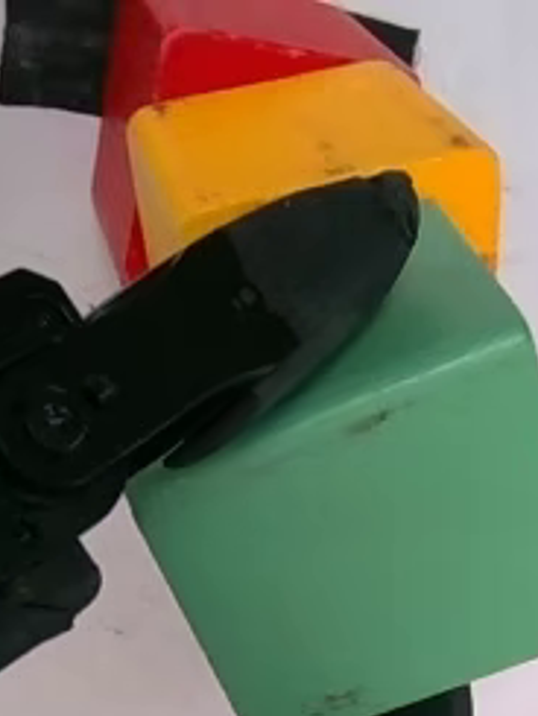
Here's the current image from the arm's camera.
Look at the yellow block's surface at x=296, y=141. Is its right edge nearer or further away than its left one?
Nearer

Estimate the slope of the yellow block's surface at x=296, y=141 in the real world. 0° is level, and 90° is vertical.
90°

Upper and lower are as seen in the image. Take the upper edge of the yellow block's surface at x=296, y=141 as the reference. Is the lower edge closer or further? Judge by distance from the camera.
Closer

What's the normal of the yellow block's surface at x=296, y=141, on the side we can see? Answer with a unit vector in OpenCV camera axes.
(-0.10, -0.88, -0.47)

